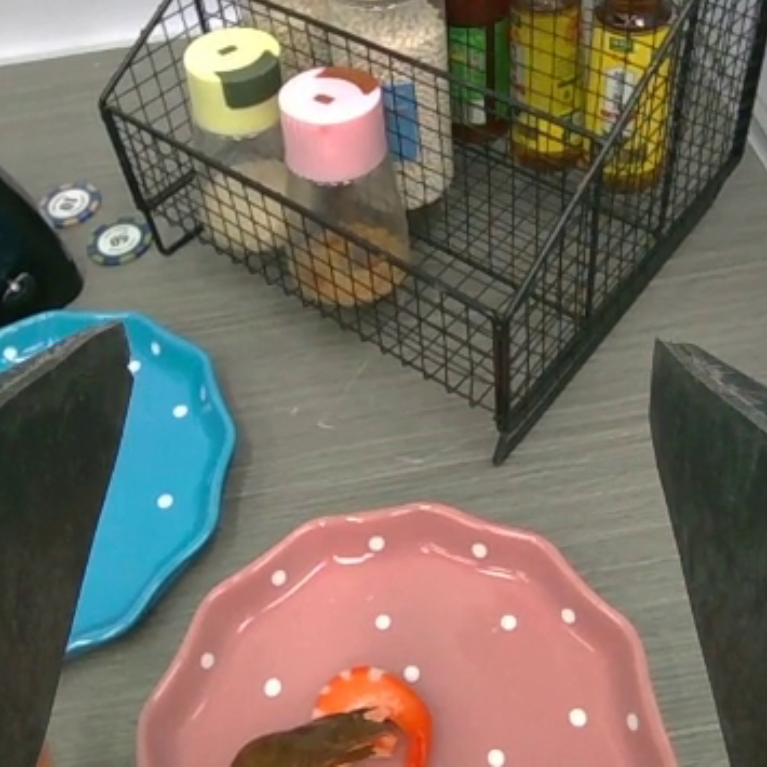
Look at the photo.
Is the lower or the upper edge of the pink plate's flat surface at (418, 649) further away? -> The upper edge.
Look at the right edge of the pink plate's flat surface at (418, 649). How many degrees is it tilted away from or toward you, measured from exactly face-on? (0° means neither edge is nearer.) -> 5° toward me.
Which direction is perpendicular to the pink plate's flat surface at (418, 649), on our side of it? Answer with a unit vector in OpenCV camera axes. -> [-0.11, -0.57, -0.81]
